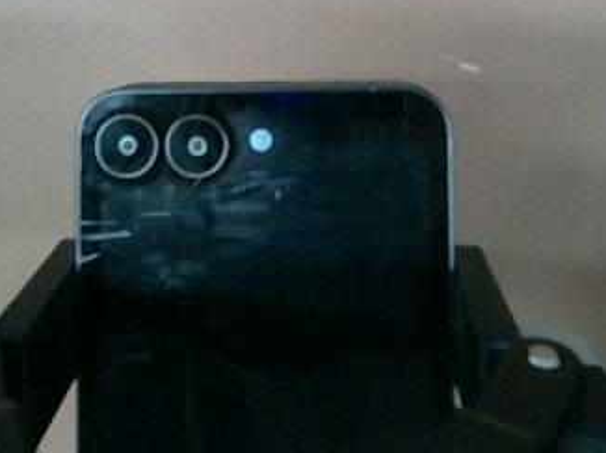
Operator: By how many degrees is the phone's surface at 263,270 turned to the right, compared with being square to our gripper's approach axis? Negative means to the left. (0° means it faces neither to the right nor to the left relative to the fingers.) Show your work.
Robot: Normal (right, down, forward): x=-0.03, y=0.26, z=-0.97
Fingers: x=0.02, y=-0.40, z=0.92
Result: 0
